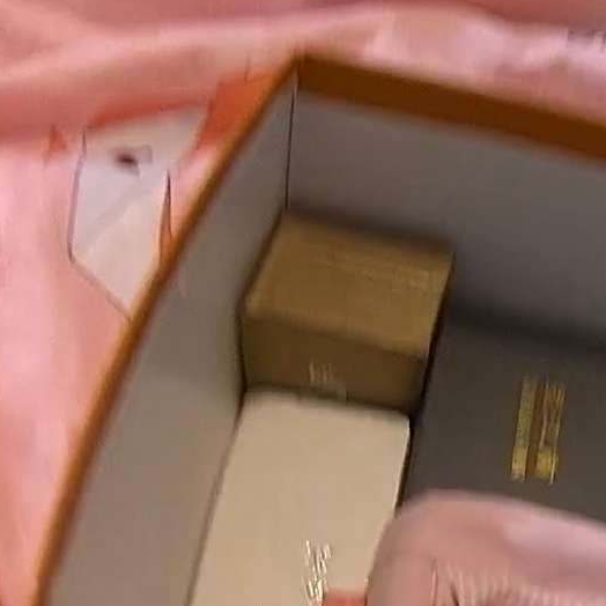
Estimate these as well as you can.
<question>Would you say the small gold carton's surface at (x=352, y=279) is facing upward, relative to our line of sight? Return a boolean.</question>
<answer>True</answer>
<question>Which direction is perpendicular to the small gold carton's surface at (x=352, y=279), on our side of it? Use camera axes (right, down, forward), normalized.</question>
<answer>x=0.02, y=-0.61, z=-0.79</answer>
